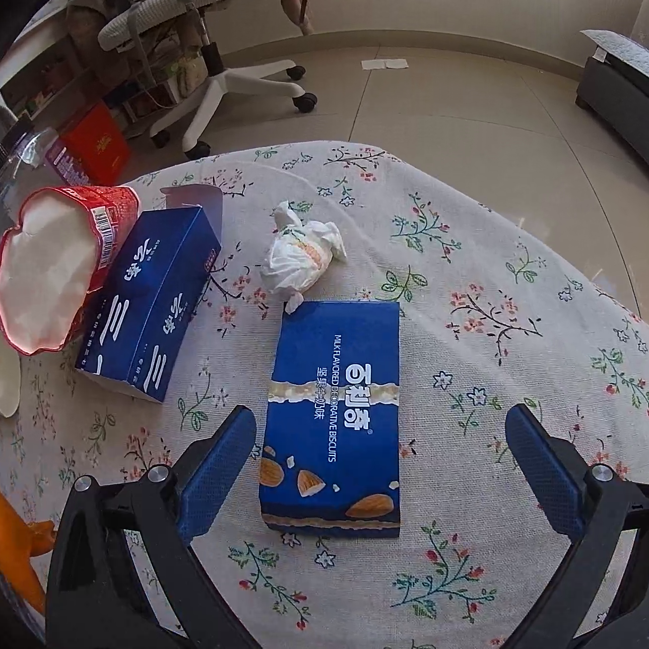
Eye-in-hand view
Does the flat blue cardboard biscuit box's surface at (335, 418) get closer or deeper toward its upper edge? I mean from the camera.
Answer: Deeper
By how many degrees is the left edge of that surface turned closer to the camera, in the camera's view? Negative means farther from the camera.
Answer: -7
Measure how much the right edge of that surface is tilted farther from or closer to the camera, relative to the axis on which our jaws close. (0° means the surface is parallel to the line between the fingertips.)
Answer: Farther by 1°
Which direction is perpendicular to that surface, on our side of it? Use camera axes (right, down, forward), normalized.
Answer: x=-0.15, y=-0.45, z=-0.88
